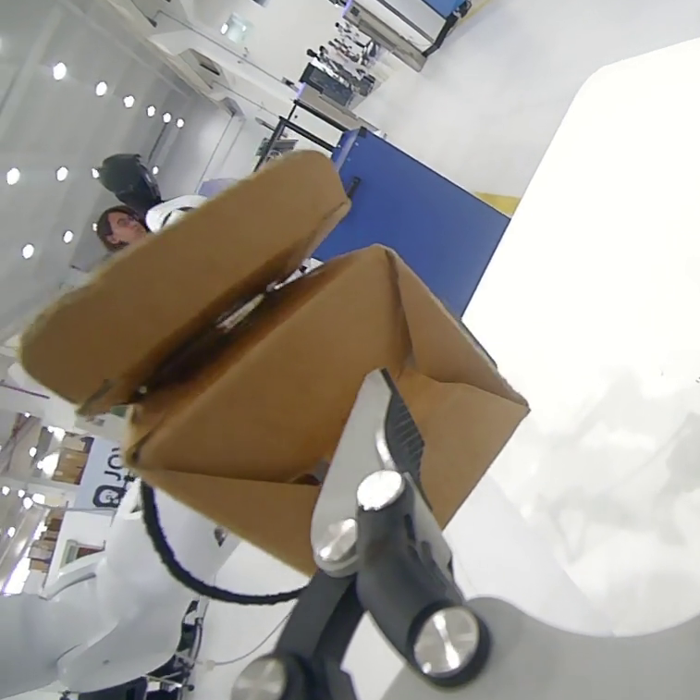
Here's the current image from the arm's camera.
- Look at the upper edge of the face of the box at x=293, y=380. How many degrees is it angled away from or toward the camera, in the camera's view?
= toward by 16°
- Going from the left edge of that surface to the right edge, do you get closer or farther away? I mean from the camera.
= farther away
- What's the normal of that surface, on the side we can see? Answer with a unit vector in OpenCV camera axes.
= x=0.45, y=0.22, z=-0.86
